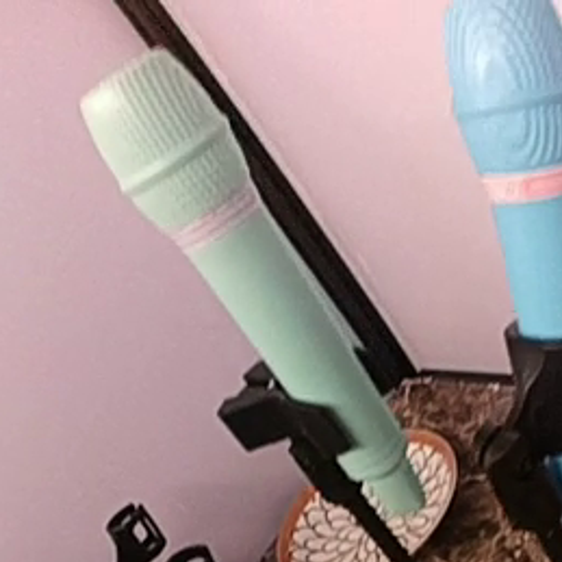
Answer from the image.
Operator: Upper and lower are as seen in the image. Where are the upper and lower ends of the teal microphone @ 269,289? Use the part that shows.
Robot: 115,72 and 421,507
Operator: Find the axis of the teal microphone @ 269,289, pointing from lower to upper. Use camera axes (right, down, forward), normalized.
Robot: x=-0.53, y=-0.77, z=-0.37
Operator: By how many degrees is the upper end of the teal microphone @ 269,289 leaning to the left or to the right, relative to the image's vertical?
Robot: Left by 35 degrees
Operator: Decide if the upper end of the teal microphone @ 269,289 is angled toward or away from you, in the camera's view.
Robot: Toward
